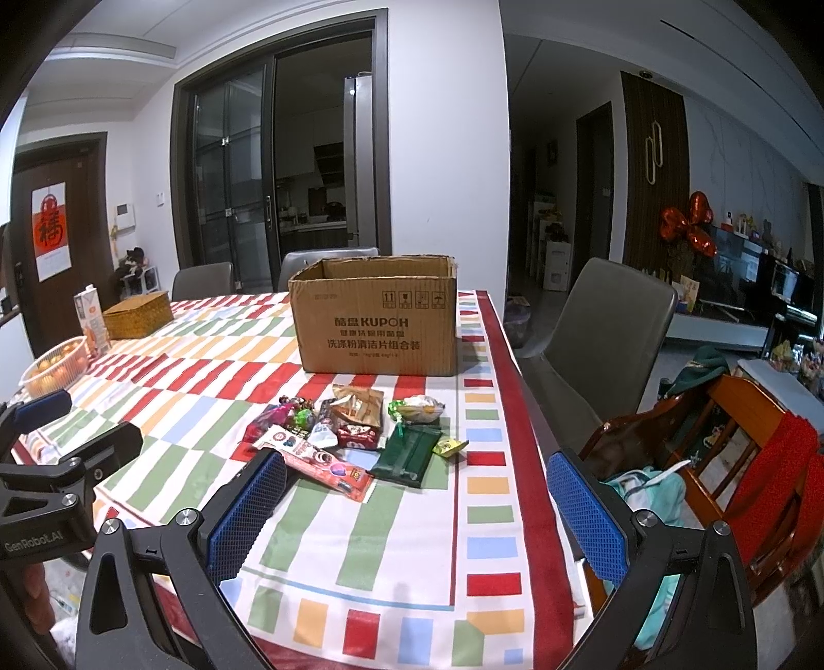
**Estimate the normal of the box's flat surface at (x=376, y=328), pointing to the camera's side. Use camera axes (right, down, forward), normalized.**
[-0.09, 0.45, -0.89]

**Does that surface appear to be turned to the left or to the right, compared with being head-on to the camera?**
left

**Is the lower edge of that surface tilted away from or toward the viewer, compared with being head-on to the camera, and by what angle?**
away by 26°

